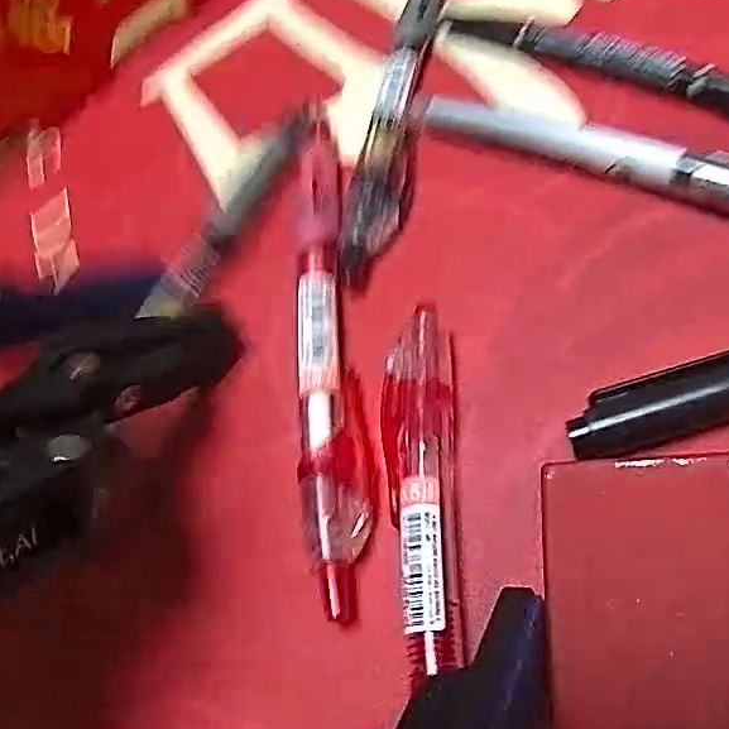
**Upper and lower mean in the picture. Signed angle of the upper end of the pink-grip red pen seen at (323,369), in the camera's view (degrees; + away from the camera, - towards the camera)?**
34

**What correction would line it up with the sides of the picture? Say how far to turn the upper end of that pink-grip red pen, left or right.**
Turn it right by 4 deg.

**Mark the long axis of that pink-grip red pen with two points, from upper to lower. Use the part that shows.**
(320,114) and (351,623)

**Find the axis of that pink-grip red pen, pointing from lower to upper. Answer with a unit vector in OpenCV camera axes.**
x=-0.08, y=-0.85, z=0.51

